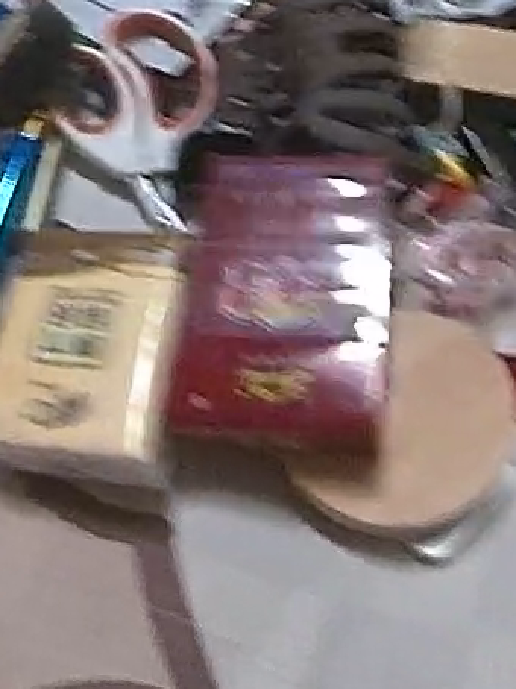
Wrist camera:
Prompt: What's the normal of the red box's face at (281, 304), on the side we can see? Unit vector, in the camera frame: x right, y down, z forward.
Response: (-0.15, -0.38, -0.91)

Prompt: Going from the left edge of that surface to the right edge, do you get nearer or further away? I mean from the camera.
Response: Nearer

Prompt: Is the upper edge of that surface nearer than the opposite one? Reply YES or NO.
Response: NO

